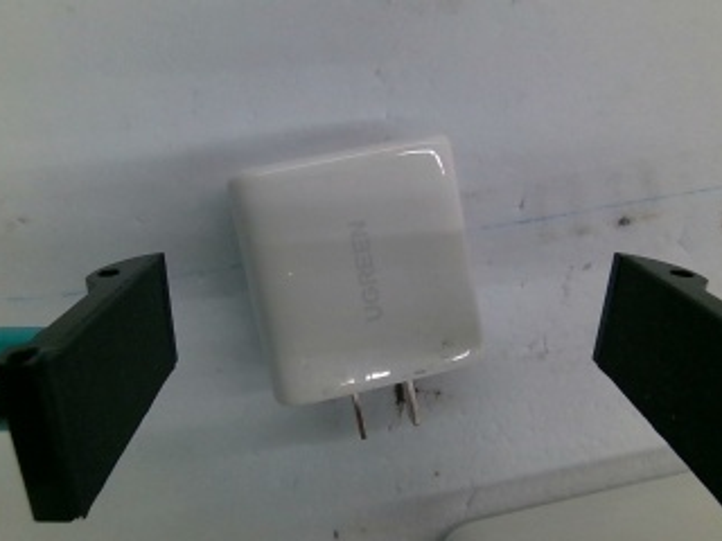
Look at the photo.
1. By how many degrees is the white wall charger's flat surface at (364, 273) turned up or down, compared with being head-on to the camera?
5° down.
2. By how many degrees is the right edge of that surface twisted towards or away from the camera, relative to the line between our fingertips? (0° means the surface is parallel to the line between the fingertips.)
5° away from the camera.
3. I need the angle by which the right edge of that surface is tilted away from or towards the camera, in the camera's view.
7° away from the camera.
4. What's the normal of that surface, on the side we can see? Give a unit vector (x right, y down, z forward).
(0.12, 0.09, -0.99)
